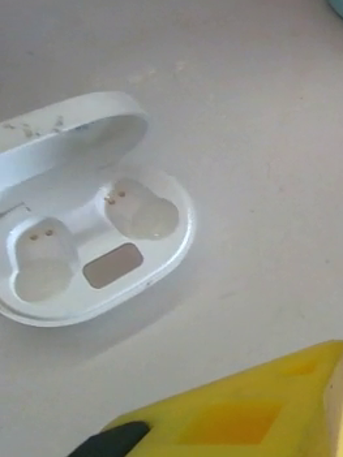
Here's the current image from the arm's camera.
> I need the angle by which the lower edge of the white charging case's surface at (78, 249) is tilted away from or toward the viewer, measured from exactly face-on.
Toward by 14°.
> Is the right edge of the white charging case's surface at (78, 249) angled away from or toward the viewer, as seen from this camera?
Toward.
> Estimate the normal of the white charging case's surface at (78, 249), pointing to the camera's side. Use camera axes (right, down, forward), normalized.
[-0.10, -0.26, -0.96]
